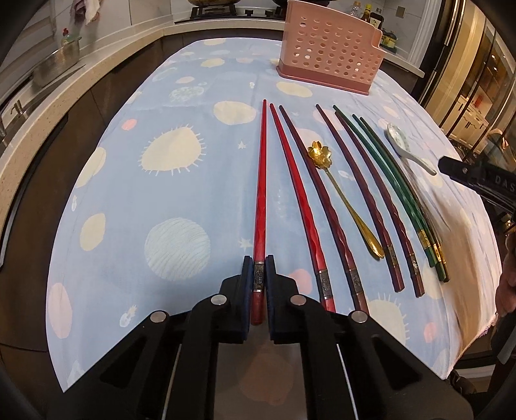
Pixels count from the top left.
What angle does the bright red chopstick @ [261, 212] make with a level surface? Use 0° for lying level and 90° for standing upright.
1°
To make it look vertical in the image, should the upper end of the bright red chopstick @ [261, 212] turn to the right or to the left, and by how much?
Turn it 2° left
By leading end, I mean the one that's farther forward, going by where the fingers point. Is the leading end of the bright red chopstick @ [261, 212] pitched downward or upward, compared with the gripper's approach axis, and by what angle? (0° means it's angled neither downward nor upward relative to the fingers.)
43° up
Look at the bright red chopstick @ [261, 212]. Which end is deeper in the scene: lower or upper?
Upper
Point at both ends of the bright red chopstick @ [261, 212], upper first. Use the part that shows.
[264, 99] and [257, 325]
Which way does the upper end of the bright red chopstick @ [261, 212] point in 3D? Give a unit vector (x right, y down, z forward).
(0.04, -0.85, 0.52)
